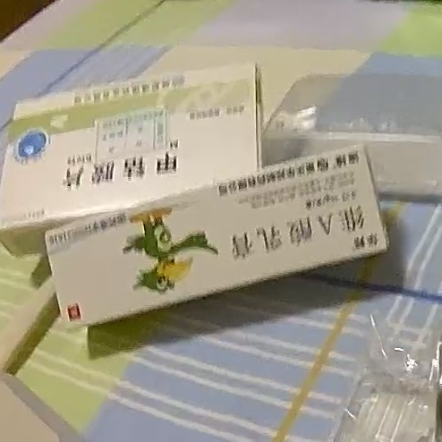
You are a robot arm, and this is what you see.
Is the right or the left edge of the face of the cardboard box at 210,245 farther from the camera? the left edge
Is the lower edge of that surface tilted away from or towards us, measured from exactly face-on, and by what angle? 3° towards us
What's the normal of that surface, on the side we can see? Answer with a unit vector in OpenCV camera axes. x=-0.19, y=-0.08, z=-0.98
